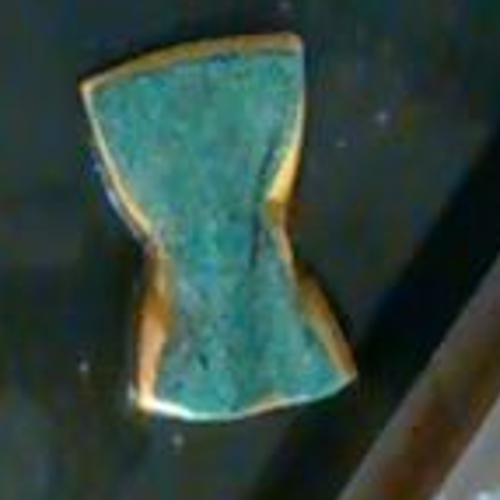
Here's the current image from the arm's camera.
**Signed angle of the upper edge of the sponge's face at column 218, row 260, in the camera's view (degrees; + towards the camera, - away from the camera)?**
6

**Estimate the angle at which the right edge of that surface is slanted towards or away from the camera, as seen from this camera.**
Towards the camera by 3 degrees

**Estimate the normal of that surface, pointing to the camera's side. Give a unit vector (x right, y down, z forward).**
(-0.03, 0.10, -0.99)

